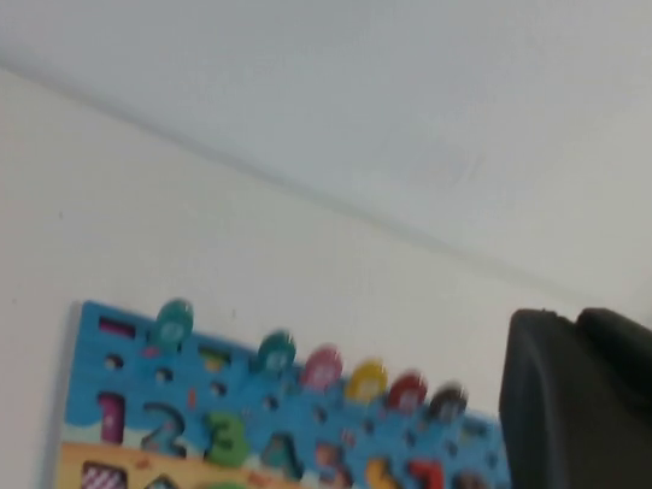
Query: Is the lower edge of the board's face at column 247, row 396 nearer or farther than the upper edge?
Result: nearer
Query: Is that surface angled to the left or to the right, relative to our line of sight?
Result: to the right
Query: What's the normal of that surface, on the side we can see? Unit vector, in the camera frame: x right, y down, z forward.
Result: (0.50, -0.75, -0.44)
